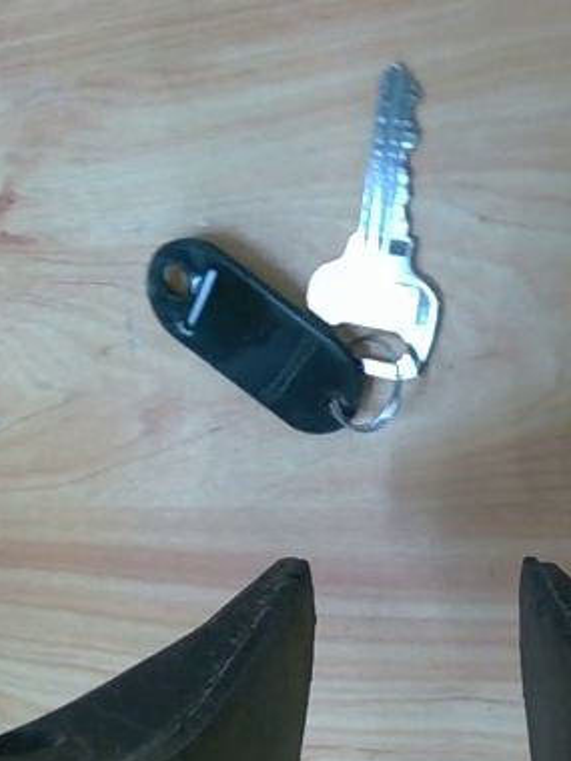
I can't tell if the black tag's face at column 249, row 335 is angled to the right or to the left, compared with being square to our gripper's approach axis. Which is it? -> left
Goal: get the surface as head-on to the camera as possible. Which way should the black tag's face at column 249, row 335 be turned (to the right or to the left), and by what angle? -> turn it 30 degrees right
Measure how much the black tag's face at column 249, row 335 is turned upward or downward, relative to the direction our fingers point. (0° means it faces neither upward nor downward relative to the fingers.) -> 27 degrees up
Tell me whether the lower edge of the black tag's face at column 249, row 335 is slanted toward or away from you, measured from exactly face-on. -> away
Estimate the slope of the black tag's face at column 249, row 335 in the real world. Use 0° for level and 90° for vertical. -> 4 degrees
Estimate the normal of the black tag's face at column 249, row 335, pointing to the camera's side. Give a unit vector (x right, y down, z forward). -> x=-0.45, y=0.28, z=-0.85
